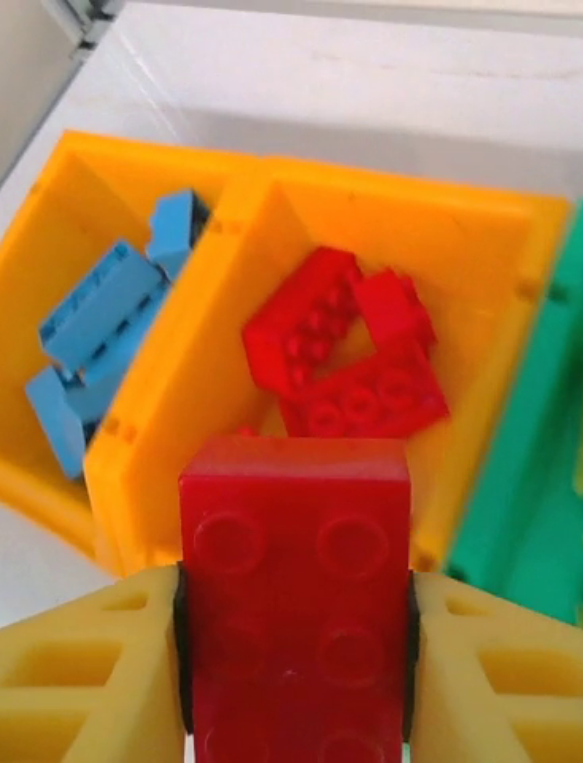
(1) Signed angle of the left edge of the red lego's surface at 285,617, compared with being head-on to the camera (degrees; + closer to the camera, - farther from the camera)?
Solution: -4
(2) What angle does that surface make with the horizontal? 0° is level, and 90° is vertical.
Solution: 35°
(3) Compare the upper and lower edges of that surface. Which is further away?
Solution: lower
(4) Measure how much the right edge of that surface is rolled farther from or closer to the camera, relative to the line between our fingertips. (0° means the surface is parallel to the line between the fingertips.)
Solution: closer by 3°
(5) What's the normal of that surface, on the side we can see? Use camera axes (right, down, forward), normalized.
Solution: (-0.05, 0.13, -0.99)
